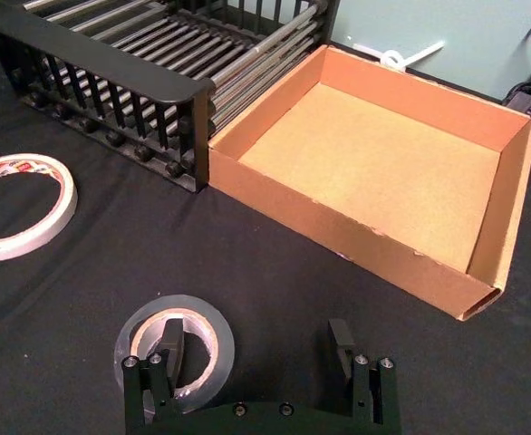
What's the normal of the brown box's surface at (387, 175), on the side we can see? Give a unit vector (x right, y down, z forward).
(0.10, -0.63, -0.77)
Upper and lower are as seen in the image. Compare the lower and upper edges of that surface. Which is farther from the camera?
upper
